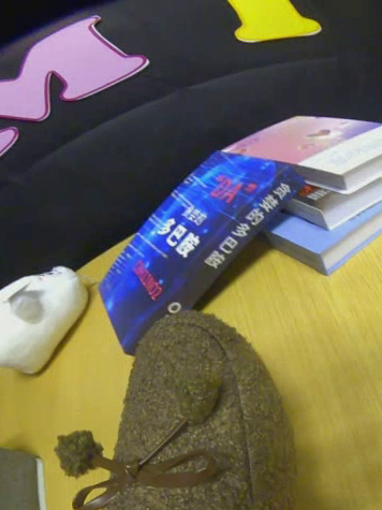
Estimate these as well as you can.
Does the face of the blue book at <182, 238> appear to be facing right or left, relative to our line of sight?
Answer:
Left
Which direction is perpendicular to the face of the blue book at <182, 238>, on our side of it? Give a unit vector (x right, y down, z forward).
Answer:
[-0.71, -0.48, -0.52]
